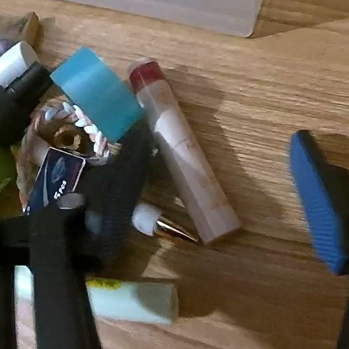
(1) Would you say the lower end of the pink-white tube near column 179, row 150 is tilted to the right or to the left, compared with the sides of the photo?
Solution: Right
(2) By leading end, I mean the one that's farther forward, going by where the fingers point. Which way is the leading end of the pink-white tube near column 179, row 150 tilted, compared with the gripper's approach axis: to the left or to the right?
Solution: Left
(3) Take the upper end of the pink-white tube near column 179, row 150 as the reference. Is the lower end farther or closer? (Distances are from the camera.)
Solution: Closer
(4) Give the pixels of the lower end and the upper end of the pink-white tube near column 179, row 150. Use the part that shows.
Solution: column 222, row 238 and column 140, row 59
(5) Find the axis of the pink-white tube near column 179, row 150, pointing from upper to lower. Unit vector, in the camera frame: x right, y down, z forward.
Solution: (0.38, 0.88, -0.28)
